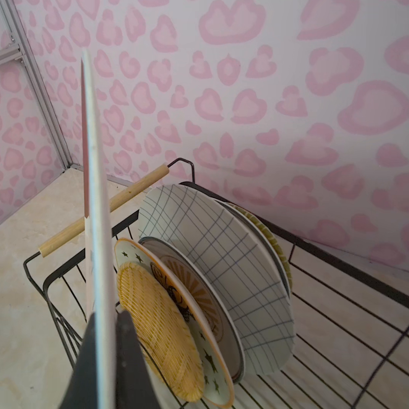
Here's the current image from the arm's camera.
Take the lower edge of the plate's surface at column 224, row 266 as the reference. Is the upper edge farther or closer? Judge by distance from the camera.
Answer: closer
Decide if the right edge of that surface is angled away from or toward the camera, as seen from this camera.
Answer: toward
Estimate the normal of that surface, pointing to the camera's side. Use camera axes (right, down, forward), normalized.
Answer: [-0.65, 0.36, -0.67]
